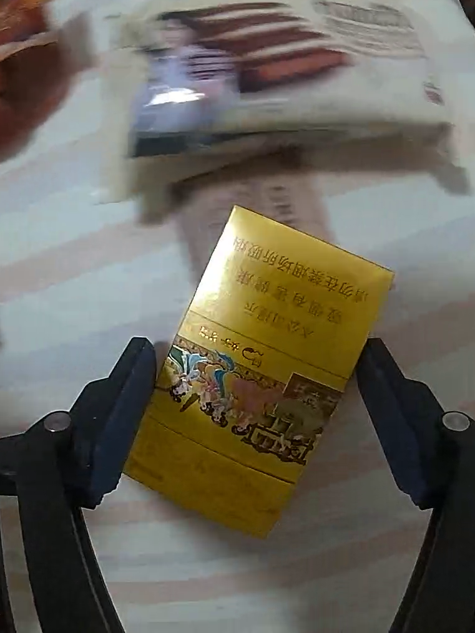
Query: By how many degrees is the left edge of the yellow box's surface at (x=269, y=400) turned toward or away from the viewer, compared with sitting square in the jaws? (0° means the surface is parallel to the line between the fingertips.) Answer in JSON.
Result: {"direction": "away", "degrees": 5}
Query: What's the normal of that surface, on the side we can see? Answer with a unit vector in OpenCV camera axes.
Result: [-0.13, 0.01, -0.99]
